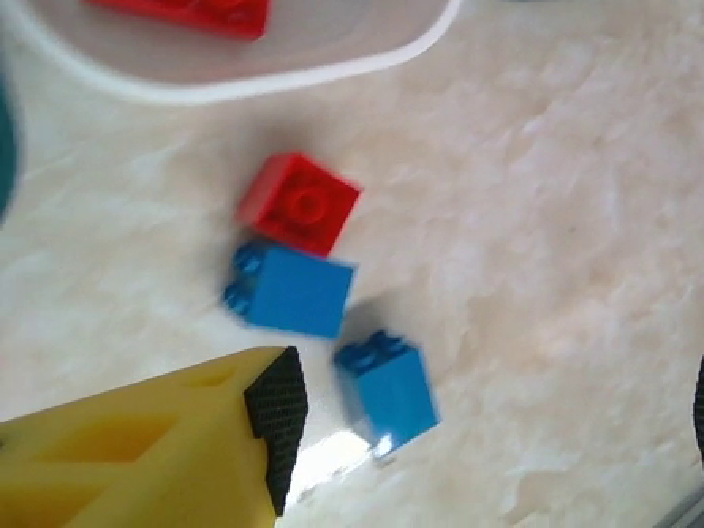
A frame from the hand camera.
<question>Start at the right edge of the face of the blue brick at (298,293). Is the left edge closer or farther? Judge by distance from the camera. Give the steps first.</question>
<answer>Normal (right, down, forward): [0.38, 0.14, -0.91]
Result: Closer.</answer>
